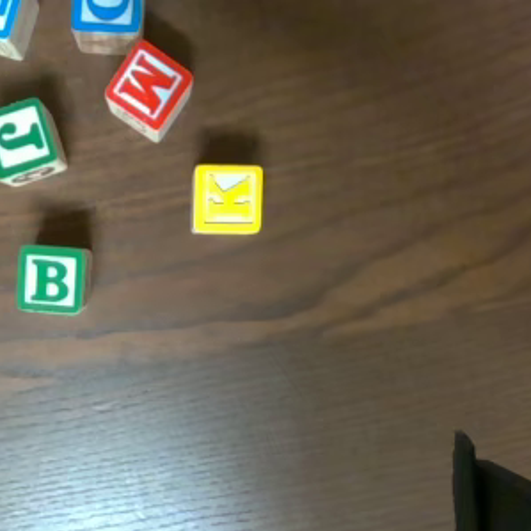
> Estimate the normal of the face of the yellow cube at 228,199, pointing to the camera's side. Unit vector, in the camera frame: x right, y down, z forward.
(0.15, 0.05, -0.99)
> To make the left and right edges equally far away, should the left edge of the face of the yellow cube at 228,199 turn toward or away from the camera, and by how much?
Turn it 5 deg away from the camera.
